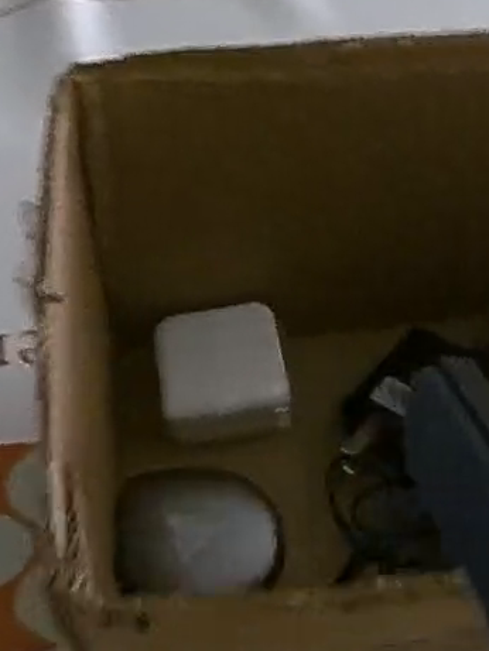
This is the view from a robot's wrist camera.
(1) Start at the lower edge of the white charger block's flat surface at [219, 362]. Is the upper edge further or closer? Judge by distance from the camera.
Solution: Further
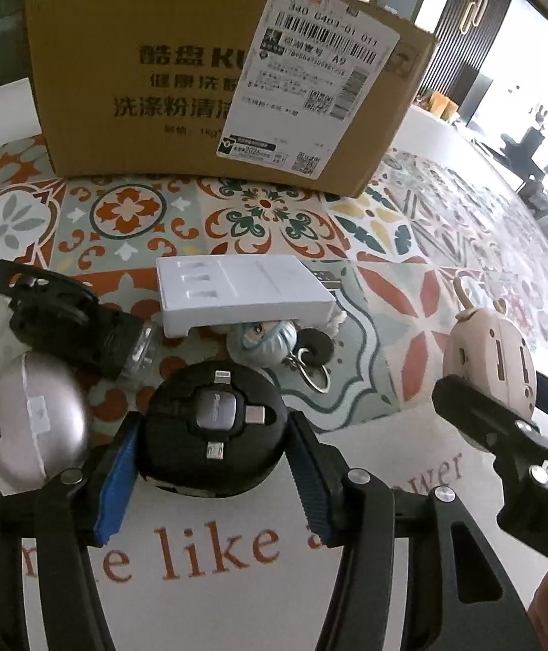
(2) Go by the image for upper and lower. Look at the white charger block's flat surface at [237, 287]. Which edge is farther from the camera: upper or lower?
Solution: Upper
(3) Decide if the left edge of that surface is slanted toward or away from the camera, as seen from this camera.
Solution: Toward
